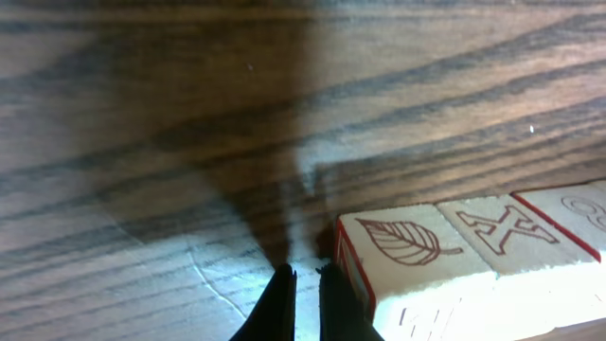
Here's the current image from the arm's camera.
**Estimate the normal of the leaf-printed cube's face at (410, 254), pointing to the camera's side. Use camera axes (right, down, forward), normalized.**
[0.02, -0.83, -0.56]

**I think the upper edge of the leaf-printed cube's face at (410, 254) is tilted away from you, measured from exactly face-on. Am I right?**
yep

